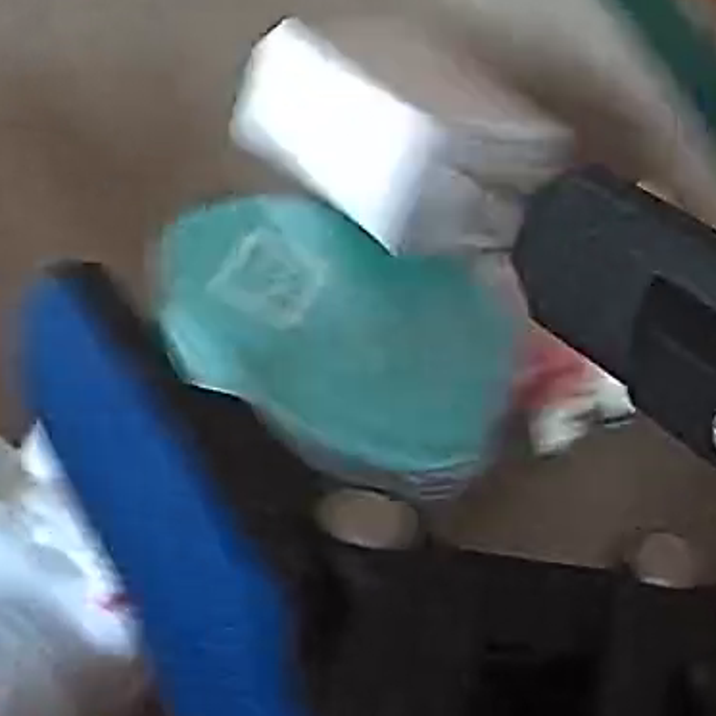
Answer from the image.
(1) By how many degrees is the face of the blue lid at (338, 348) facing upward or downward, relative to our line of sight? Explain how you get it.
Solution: Normal (right, down, forward): x=0.33, y=-0.49, z=-0.80
Result: up by 32 degrees
